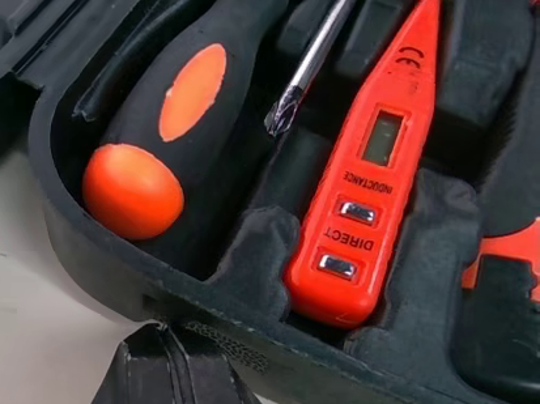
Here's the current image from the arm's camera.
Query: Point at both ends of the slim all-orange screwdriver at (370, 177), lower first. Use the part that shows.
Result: (321, 322) and (430, 0)
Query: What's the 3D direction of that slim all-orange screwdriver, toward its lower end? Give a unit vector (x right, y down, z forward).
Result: (-0.29, 0.74, -0.61)
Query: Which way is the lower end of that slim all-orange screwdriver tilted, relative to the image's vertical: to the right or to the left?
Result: Left
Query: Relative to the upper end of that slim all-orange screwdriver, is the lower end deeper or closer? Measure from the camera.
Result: Closer
